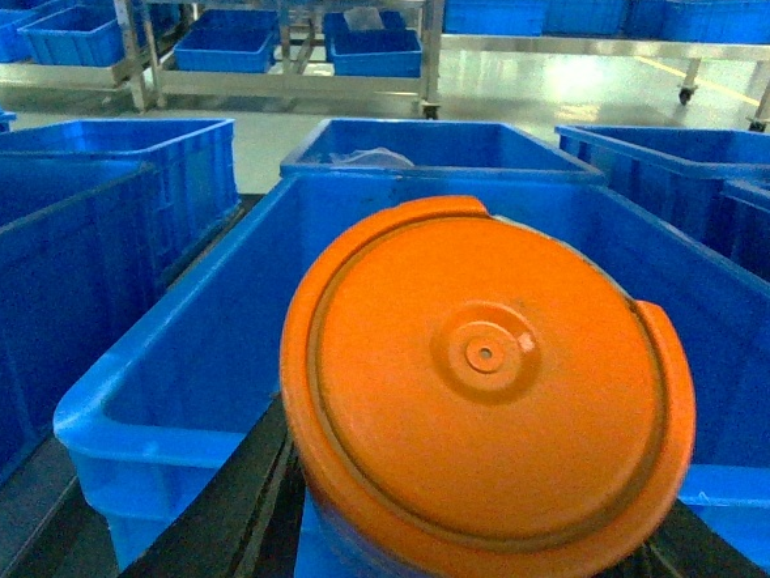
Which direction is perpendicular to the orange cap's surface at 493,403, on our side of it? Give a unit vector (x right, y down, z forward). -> (0.04, -0.25, -0.97)
